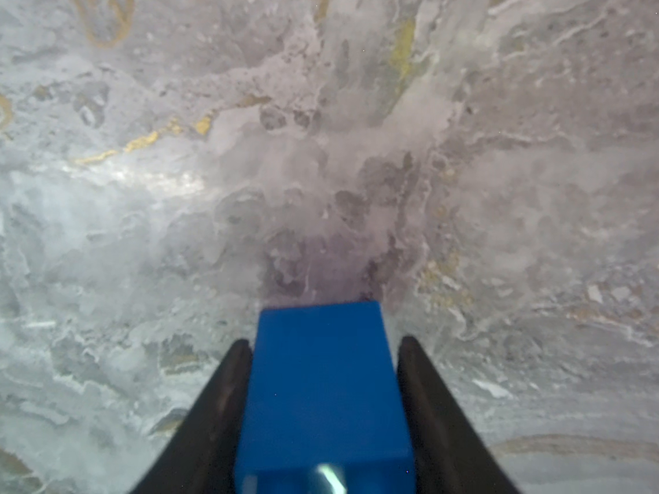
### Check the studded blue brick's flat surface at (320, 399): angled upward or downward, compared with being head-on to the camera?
up

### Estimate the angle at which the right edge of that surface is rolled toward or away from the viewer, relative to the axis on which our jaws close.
toward by 2 deg

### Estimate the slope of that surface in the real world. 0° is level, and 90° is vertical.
89 deg

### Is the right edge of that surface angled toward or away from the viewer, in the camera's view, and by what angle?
toward by 3 deg

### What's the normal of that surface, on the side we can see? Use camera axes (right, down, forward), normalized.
x=-0.03, y=-0.86, z=-0.51

